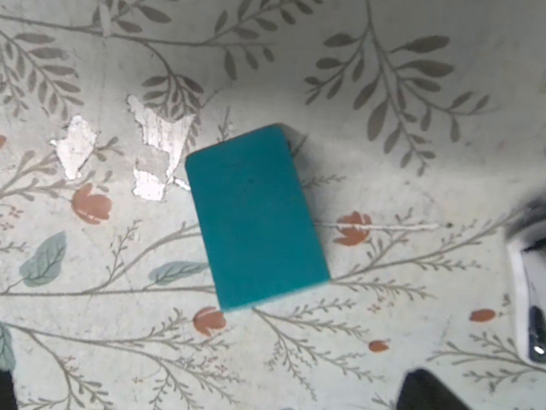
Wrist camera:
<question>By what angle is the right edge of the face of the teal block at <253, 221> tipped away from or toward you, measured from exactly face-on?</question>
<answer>7° toward me.</answer>
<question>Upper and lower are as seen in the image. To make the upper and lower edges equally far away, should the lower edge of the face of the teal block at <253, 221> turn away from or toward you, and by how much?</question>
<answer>Turn it 8° away from me.</answer>
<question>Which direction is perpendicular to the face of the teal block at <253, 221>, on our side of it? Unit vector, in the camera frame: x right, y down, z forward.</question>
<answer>[-0.09, -0.17, -0.98]</answer>
